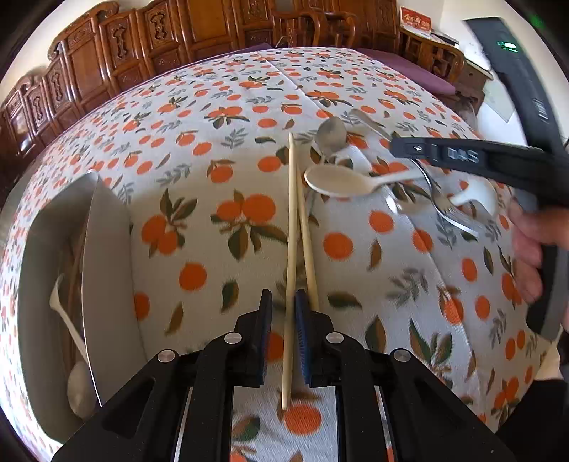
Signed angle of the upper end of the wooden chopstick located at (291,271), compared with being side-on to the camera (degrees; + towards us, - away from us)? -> -29
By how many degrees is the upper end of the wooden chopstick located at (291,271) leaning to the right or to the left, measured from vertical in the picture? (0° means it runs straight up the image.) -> Right by 2 degrees
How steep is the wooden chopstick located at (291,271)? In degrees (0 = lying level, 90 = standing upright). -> 1 degree
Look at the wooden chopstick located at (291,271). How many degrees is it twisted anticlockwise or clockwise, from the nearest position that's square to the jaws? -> Clockwise by 3 degrees
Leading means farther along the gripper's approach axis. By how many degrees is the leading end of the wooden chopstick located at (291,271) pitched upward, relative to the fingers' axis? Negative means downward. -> 48
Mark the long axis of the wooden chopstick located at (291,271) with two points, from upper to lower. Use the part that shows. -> (293,132) and (286,409)
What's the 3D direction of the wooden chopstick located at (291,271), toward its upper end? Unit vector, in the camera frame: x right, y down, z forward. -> [0.04, -0.87, 0.49]
